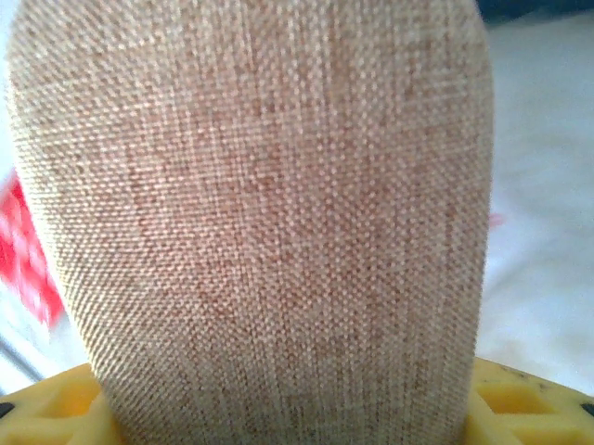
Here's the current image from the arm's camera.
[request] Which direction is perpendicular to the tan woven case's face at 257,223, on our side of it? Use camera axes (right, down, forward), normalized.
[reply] [0.01, 0.23, -0.97]
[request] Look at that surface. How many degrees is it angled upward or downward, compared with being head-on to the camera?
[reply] 14 degrees down.
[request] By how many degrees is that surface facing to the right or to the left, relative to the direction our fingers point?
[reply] 1 degree right.
